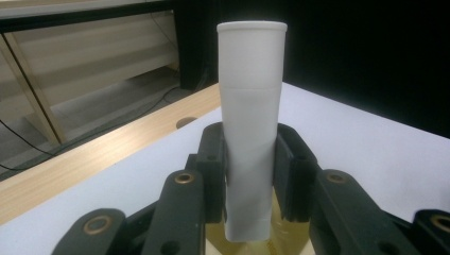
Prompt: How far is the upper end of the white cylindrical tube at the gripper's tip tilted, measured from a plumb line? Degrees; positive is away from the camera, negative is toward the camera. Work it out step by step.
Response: Ends: upper (249, 21); lower (250, 241)
Axis, lower to upper (right, down, forward): (-0.03, -0.96, -0.28)
Up: (0.04, -0.80, -0.60)
Result: 19

